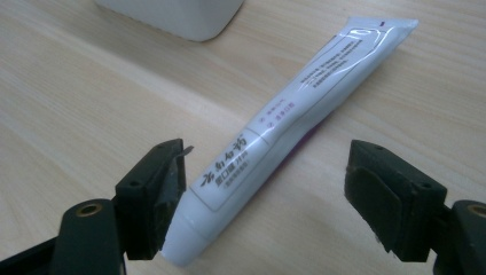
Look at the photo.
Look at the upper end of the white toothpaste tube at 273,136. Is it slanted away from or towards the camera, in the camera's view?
away

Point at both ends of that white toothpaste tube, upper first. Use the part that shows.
396,4 and 162,254

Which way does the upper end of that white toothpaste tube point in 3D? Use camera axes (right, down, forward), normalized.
(0.68, -0.71, 0.16)

